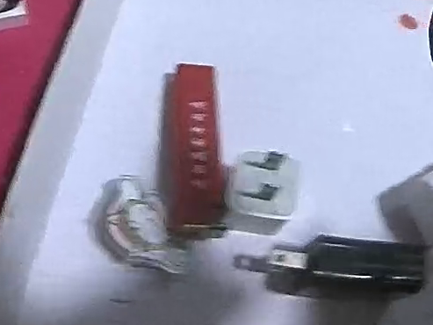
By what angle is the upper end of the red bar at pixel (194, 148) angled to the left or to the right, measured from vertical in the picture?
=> 4° to the left
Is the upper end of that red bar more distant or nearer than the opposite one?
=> More distant
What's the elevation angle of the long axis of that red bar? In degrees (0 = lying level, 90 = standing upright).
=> 1°
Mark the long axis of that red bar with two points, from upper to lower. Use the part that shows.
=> (189, 63) and (200, 231)
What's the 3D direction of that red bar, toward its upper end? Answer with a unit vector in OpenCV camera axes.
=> [-0.08, -0.92, 0.37]
